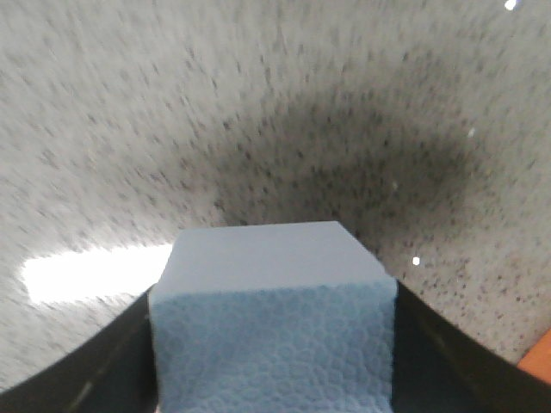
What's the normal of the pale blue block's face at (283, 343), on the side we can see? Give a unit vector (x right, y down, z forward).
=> x=0.11, y=0.19, z=-0.98
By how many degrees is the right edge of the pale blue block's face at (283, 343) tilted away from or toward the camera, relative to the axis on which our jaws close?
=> Away from the camera by 7 deg.
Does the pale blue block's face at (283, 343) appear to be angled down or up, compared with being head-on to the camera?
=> Down.
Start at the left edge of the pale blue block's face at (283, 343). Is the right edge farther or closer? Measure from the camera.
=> Farther.
